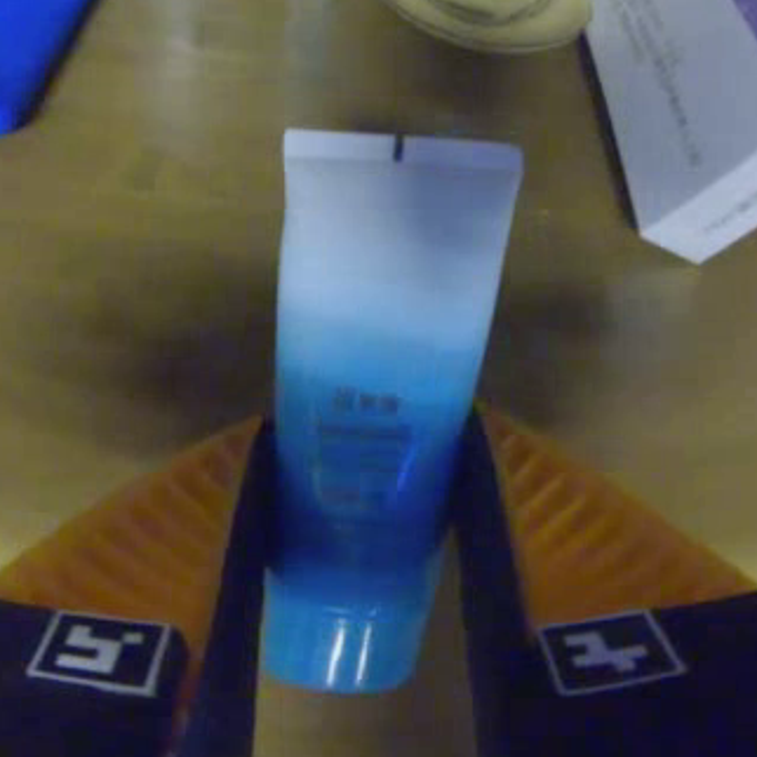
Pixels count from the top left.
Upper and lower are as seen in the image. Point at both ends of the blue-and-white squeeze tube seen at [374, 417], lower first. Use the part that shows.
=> [340, 694] and [406, 134]
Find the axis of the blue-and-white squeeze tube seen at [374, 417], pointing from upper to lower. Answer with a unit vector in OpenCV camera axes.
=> [-0.09, 0.93, 0.35]
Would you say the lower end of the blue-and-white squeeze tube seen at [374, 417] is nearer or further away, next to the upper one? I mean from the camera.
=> further away
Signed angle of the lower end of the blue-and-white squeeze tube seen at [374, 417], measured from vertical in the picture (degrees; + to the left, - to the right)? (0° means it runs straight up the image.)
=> 7
